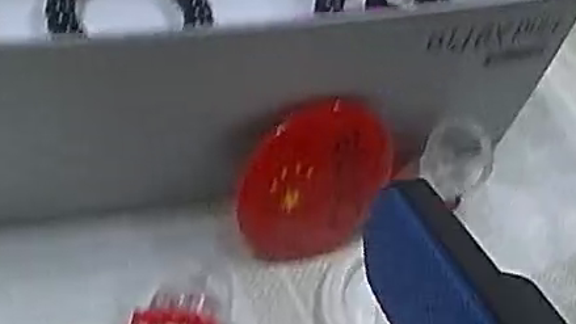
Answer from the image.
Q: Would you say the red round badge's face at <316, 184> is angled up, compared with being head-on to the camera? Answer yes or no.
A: No.
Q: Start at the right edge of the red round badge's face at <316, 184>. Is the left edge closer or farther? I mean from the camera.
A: Closer.
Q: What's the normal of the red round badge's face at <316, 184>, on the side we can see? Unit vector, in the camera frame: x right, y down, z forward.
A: [0.45, 0.41, -0.79]
